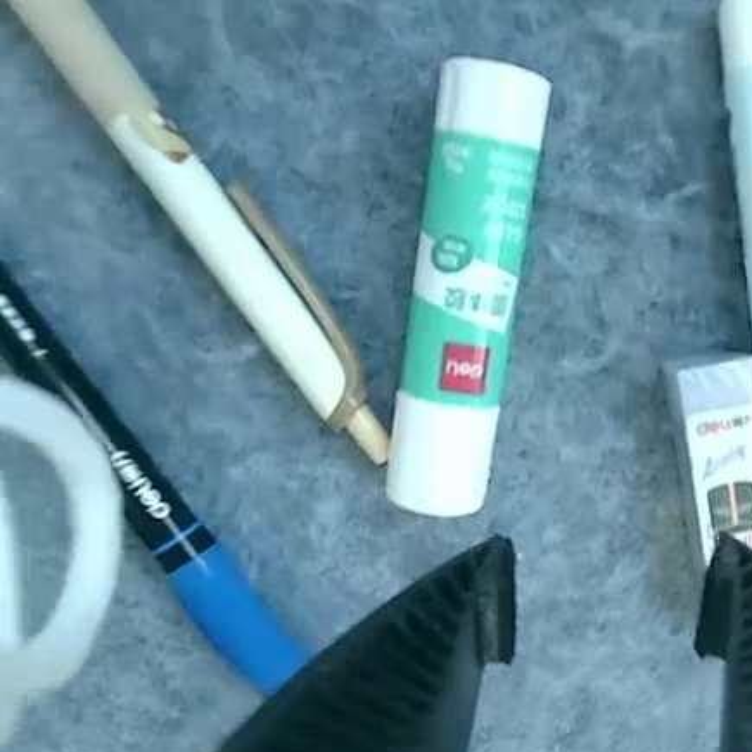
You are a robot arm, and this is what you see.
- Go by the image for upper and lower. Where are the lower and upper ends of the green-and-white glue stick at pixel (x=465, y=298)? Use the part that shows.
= (x=433, y=516) and (x=498, y=61)
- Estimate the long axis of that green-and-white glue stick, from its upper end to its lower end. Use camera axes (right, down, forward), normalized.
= [-0.12, 0.97, 0.20]
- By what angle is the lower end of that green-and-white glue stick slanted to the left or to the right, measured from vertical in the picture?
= 8 degrees to the left
